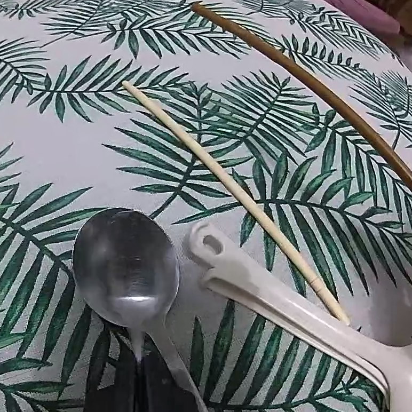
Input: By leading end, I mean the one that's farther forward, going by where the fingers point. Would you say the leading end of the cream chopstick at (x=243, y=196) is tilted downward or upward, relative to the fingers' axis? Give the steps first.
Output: Ends: upper (x=122, y=82); lower (x=346, y=326)
Axis, lower to upper (right, down, forward): x=-0.62, y=-0.71, z=0.34
Fingers: x=-0.21, y=-0.04, z=0.98
Result: upward
